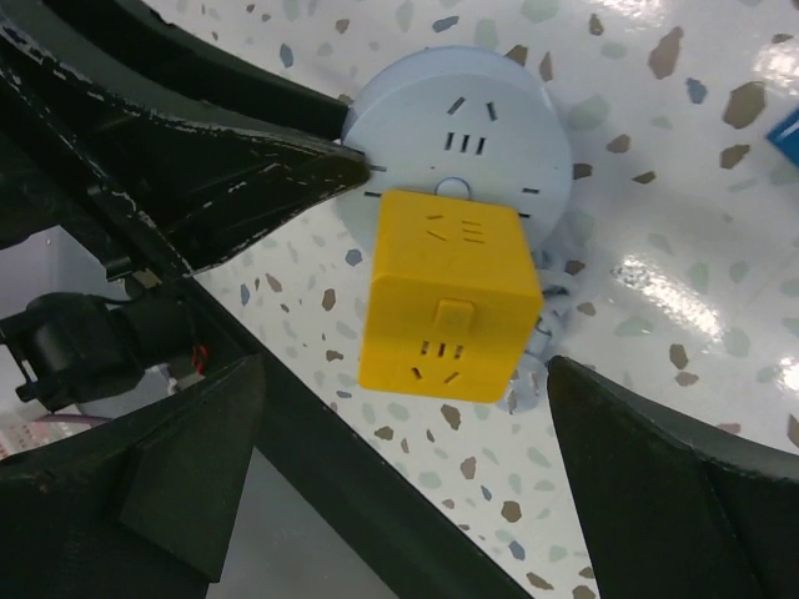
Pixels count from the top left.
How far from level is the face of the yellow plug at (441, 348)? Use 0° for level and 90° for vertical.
35 deg.
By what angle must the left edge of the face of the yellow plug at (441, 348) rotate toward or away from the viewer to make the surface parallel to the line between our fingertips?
Turn it 2 deg toward the viewer.
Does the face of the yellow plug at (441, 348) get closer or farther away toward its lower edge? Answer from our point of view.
Farther away.
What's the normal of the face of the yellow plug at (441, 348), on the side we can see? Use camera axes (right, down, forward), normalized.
[-0.05, 0.58, -0.81]
